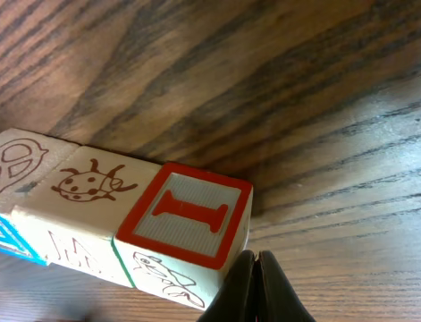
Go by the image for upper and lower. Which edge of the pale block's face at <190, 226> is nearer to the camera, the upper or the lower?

Lower.

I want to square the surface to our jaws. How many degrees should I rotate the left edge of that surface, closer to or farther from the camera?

Turn it farther from the camera by 4°.

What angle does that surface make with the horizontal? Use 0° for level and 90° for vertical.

86°.

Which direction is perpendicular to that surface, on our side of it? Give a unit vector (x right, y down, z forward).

(-0.04, -0.68, -0.73)

